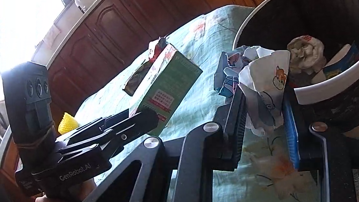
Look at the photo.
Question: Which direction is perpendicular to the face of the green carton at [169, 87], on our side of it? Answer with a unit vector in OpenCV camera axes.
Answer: x=0.34, y=0.41, z=-0.85

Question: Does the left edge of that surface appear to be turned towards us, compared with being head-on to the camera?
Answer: Yes.

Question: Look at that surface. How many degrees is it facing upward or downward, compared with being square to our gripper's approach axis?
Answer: 3 degrees upward.

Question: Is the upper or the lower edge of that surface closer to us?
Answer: The upper edge.

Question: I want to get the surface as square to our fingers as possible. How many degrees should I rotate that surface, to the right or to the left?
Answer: Turn it 43 degrees to the left.

